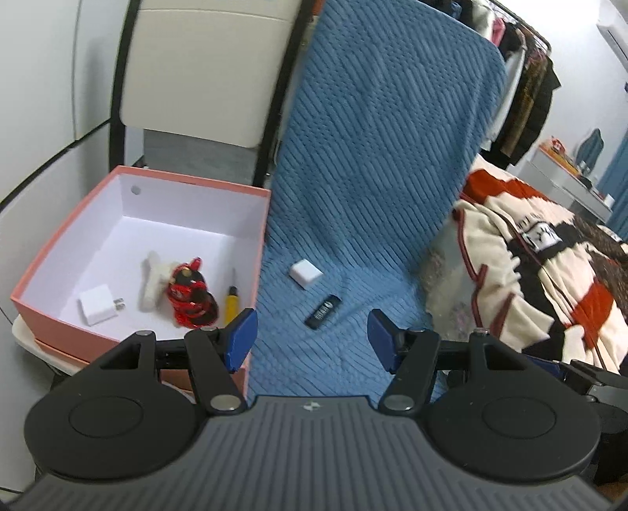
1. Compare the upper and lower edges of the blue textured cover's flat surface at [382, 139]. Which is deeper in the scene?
The lower edge.
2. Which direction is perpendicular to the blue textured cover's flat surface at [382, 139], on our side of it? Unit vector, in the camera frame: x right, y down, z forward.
x=0.04, y=0.58, z=-0.81
